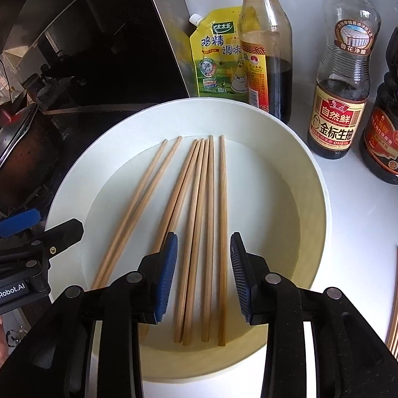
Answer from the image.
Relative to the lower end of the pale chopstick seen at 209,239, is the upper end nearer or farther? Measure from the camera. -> Farther
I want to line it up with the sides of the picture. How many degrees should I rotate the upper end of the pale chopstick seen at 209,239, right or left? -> Turn it 2° left
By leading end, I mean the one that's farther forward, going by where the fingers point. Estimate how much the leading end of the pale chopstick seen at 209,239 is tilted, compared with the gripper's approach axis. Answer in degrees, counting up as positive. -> 45
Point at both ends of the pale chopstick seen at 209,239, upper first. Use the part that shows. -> 212,135 and 206,342
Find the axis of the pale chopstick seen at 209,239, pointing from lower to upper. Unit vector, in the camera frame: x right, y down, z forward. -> [0.05, -0.88, 0.47]
